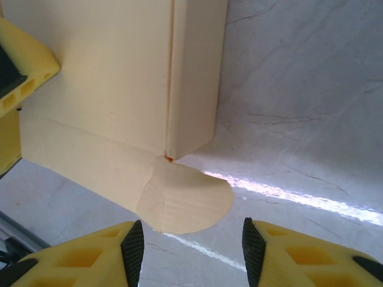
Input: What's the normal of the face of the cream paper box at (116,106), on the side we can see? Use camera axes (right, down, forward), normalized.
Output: x=-0.51, y=0.23, z=-0.83
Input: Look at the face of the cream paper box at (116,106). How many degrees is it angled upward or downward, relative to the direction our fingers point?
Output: up by 11°
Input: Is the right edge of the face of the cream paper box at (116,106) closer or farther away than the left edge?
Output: closer
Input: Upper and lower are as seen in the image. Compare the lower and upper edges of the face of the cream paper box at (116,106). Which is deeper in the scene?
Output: lower
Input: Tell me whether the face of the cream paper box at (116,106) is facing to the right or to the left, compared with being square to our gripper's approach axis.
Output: left
